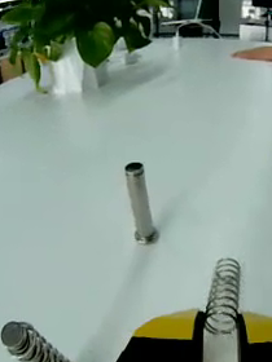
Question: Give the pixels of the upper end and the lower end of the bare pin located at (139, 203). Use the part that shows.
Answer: (132, 162) and (148, 243)

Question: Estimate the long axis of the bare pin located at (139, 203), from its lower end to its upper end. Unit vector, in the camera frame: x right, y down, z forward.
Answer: [-0.16, -0.81, -0.56]

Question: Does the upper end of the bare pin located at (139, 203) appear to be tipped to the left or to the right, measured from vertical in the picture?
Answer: Left.

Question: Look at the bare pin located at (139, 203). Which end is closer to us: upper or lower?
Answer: Upper.

